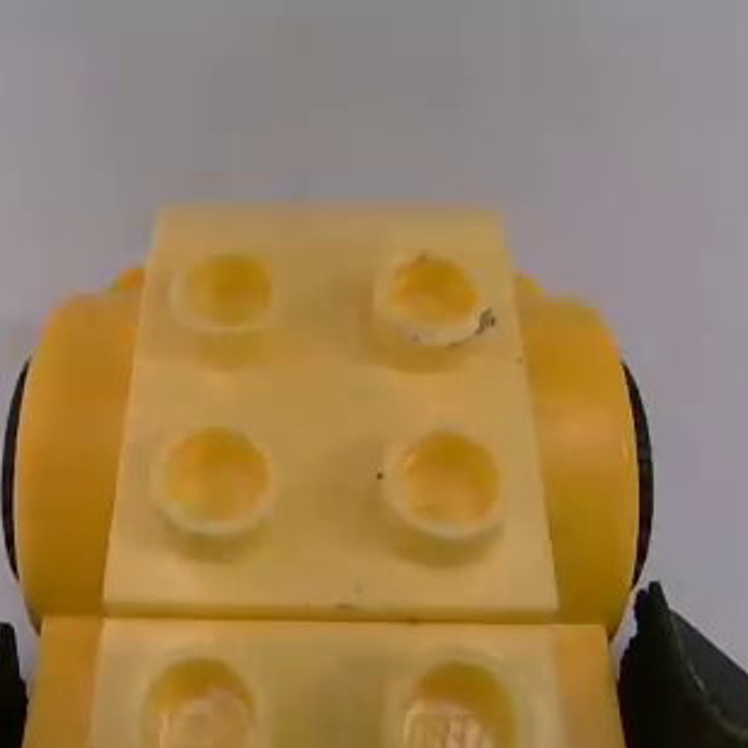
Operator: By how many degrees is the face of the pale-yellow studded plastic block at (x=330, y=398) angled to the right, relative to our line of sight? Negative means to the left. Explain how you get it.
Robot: Normal (right, down, forward): [0.10, -0.50, -0.86]
Result: 4
